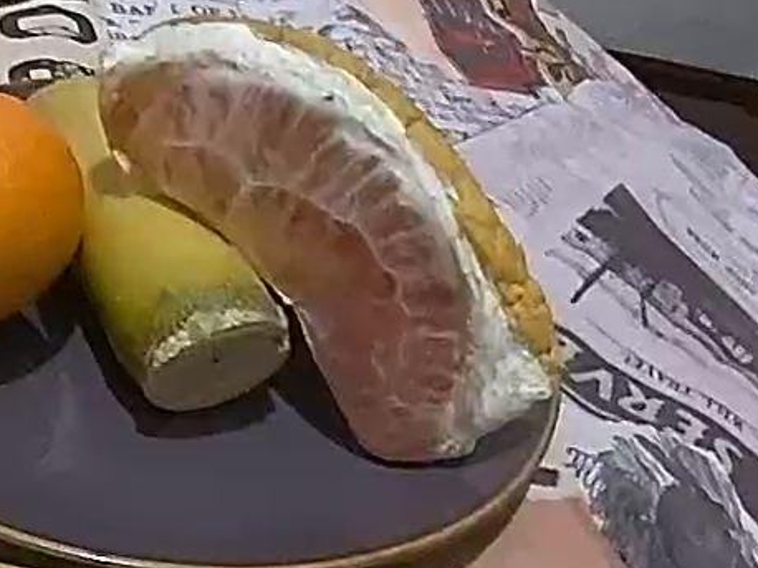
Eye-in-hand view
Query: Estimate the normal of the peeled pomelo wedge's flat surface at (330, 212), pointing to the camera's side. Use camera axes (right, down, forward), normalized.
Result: (-0.38, 0.28, -0.88)
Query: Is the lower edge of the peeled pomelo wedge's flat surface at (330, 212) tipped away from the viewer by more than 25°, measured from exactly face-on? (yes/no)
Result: no
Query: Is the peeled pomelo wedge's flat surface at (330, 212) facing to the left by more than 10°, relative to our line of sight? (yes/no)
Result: yes
